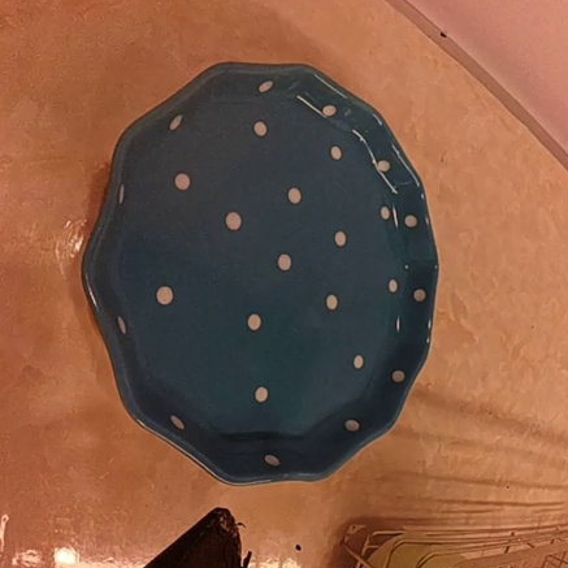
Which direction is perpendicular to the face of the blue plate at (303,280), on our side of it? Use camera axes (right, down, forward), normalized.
[0.52, -0.01, -0.85]
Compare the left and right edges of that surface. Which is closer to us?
the left edge
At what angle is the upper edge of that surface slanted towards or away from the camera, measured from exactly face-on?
1° away from the camera
